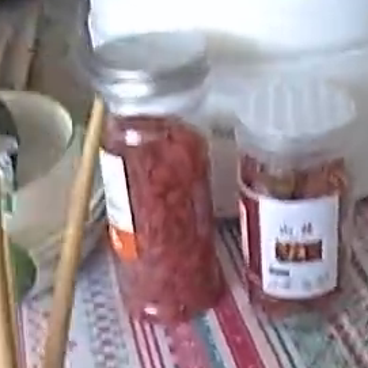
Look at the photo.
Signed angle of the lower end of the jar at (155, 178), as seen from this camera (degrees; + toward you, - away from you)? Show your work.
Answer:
Ends: lower (172, 322); upper (144, 34)
Axis, upper to lower (right, down, forward): (0.08, 0.89, 0.44)
Result: -27
